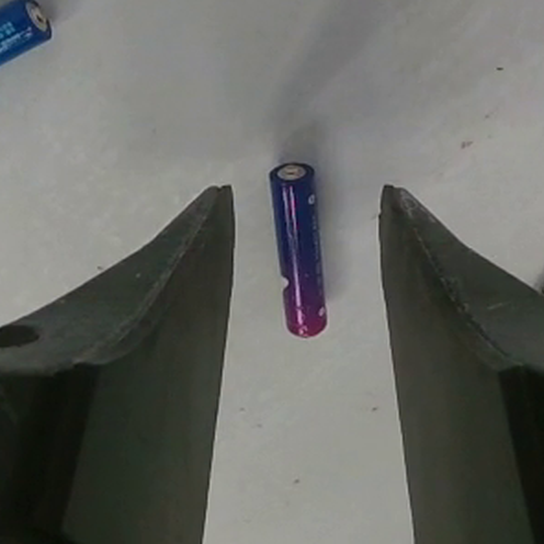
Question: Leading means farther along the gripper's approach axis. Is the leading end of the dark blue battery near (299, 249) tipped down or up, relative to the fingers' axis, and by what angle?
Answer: up by 61 degrees

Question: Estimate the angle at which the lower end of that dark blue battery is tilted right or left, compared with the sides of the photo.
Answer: right by 7 degrees

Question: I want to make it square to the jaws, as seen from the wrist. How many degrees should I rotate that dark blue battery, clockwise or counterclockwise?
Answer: turn it clockwise by 5 degrees

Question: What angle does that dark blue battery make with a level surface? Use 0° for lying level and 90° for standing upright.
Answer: 1 degree

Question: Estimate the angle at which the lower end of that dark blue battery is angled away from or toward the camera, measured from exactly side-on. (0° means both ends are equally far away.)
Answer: away by 33 degrees

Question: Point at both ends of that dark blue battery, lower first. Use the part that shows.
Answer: (309, 337) and (289, 163)

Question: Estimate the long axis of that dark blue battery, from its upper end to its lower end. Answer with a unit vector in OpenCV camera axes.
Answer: [0.12, 0.82, 0.55]

